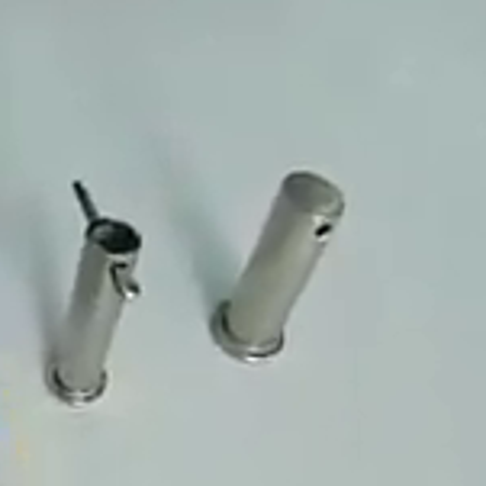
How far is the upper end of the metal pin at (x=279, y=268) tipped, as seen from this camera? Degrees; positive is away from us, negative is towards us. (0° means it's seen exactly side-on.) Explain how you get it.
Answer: Ends: upper (x=323, y=178); lower (x=233, y=356)
Axis, lower to upper (right, down, forward): (0.32, -0.70, -0.63)
Result: -41
